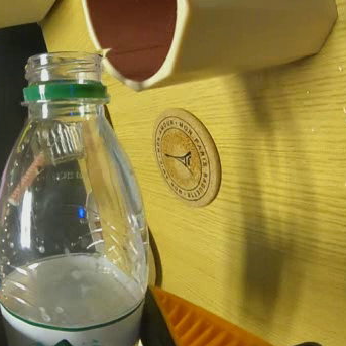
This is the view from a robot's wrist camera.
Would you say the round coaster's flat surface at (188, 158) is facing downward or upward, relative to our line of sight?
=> Down.
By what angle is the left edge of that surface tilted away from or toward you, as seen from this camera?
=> Away by 57 degrees.
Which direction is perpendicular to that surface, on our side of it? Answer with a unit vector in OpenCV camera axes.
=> (-0.84, 0.24, -0.48)
